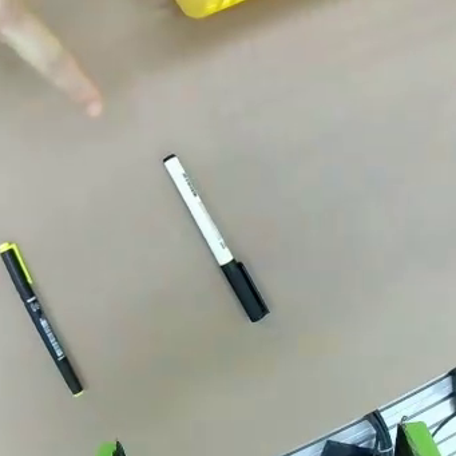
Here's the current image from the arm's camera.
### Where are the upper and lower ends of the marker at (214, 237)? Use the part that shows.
(167, 156) and (261, 318)

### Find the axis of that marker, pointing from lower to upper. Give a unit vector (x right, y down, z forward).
(-0.50, -0.87, -0.04)

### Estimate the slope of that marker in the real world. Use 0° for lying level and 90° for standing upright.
4°

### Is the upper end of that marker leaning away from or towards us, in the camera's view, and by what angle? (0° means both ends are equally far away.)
towards by 3°

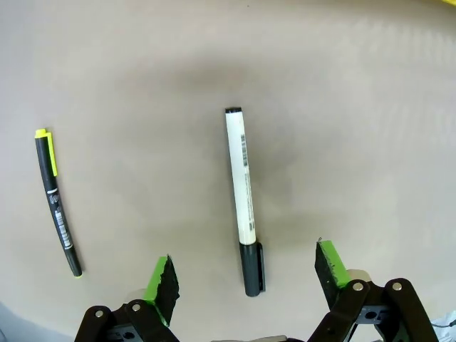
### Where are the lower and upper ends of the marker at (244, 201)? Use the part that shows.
(256, 295) and (230, 108)

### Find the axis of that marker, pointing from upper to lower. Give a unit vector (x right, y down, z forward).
(0.15, 0.96, 0.24)

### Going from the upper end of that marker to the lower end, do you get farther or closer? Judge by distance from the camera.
farther

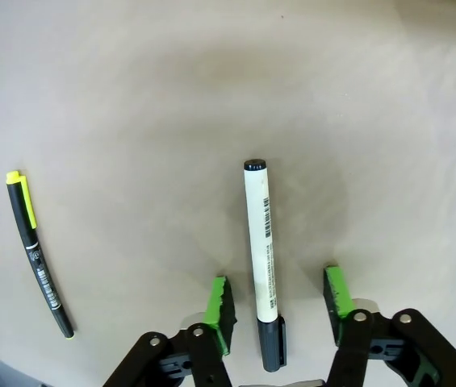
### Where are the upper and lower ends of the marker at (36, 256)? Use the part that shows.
(14, 171) and (70, 338)

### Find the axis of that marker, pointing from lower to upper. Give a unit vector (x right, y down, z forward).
(0.01, -0.93, -0.37)

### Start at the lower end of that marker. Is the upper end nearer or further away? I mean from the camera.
nearer

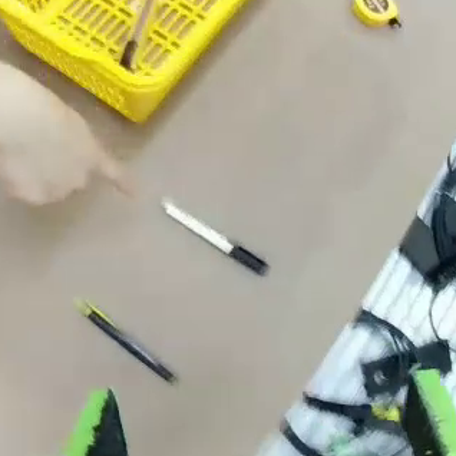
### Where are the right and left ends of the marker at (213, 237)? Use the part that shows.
(266, 271) and (160, 204)

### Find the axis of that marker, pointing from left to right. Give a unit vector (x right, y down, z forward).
(0.84, 0.54, 0.02)

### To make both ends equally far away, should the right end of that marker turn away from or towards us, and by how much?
turn it towards us by 1°

